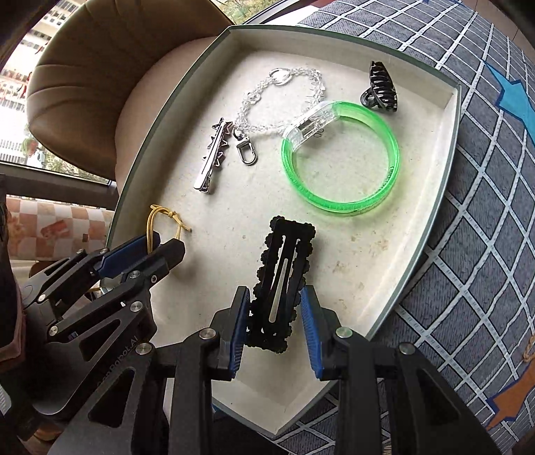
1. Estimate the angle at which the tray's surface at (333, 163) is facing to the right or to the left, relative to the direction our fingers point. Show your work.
Normal (right, down, forward): [-0.30, -0.07, -0.95]
Fingers: [0.03, -0.20, 0.98]
Result: 16 deg to the left
